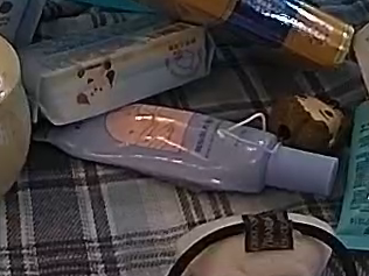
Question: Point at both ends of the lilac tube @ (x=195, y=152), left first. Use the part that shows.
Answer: (x=51, y=120) and (x=341, y=175)

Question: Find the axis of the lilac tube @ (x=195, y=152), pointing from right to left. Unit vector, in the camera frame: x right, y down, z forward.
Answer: x=-0.93, y=-0.20, z=0.30

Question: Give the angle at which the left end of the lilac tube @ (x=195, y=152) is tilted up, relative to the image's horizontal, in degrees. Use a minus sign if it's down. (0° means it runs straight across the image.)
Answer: 11

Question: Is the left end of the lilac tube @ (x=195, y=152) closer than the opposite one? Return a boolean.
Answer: false

